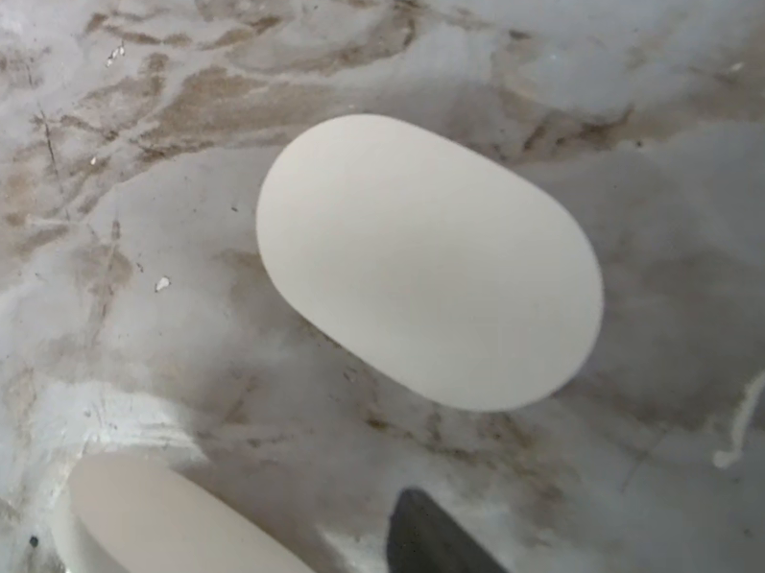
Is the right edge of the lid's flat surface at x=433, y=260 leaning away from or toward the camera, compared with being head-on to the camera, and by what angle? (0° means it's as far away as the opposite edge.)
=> Toward by 1°.
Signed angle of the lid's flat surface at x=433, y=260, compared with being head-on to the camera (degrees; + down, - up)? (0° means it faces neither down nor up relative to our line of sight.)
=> 1
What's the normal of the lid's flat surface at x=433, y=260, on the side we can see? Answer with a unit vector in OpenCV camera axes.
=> x=-0.09, y=0.06, z=-0.99
